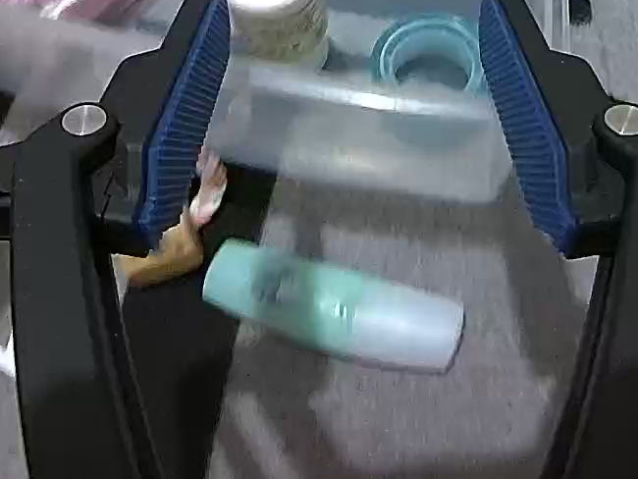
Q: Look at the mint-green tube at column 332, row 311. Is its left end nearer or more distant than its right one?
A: More distant
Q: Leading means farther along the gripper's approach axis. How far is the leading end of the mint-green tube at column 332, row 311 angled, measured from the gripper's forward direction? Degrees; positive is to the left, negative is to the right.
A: 69
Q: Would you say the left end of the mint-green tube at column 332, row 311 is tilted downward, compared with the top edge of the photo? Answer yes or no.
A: No
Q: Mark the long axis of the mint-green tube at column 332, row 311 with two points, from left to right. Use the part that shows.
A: column 209, row 265 and column 460, row 344
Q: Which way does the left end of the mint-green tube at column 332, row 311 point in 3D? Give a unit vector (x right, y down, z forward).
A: [-0.92, -0.31, 0.23]
